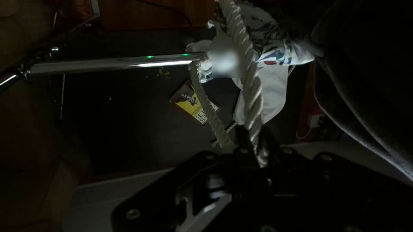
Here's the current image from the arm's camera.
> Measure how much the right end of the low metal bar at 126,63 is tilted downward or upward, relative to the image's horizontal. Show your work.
Ends: right 204,57; left 29,70
Result: 4 deg up
